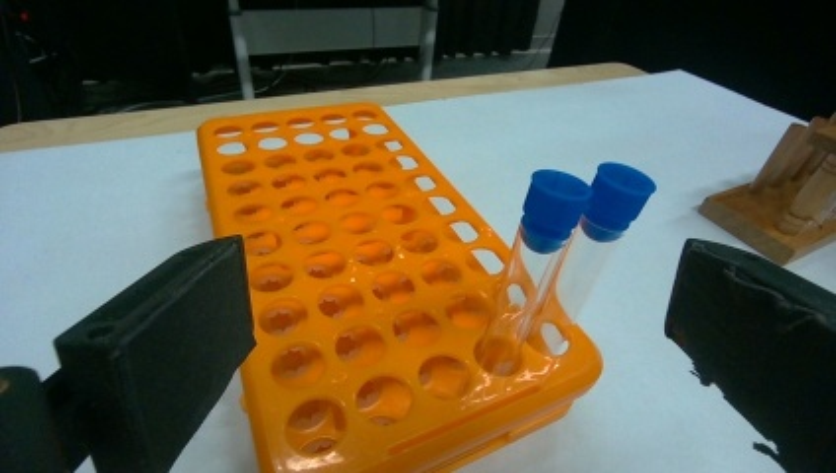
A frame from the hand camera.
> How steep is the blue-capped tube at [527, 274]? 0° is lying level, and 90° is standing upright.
90°
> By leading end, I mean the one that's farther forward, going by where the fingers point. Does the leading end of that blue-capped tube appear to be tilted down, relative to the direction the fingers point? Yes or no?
yes
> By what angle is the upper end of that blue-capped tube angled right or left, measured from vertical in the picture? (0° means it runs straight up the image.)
20° right
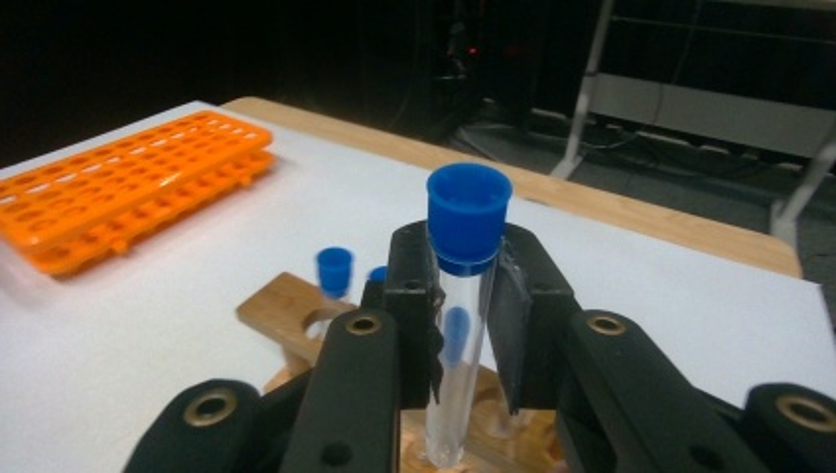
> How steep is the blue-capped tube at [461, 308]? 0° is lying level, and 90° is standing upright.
87°
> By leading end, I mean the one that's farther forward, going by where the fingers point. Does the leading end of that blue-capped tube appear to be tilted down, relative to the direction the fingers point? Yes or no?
yes
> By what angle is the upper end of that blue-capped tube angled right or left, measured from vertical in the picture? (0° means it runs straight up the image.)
5° right
